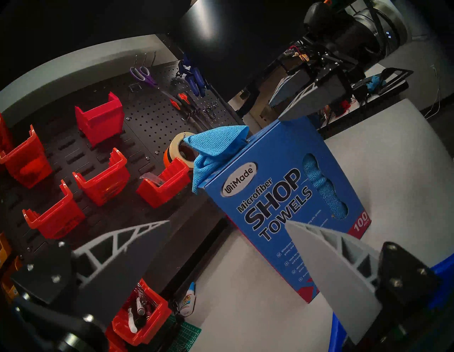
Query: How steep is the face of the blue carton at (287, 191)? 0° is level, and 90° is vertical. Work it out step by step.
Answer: Normal (right, down, forward): x=0.21, y=-0.01, z=-0.98
Up: x=-0.63, y=-0.76, z=-0.15
Result: 89 degrees.
